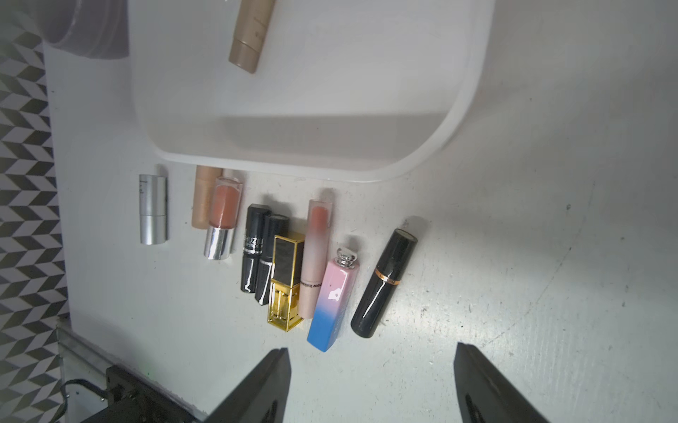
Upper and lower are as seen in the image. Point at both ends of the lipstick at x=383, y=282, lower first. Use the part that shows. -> x=358, y=335 and x=407, y=232
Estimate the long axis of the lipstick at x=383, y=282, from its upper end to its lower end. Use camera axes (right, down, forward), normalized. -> x=-0.37, y=0.89, z=0.27
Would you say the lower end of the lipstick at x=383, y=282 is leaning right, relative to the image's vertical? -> No
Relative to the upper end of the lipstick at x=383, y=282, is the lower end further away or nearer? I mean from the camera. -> Further away
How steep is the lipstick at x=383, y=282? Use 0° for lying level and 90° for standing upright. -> 1°
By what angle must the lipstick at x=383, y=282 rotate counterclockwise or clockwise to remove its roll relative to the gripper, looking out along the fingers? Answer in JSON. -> {"turn": "counterclockwise", "degrees": 23}
